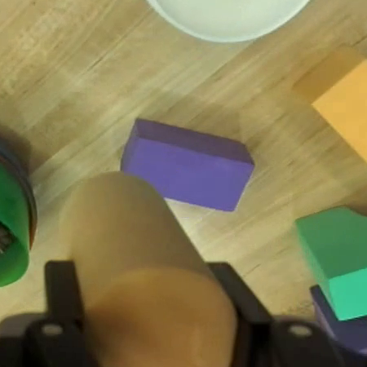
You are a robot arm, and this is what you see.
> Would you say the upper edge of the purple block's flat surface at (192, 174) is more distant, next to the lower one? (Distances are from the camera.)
No.
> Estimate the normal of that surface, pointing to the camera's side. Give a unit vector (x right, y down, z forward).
x=0.10, y=0.43, z=-0.90
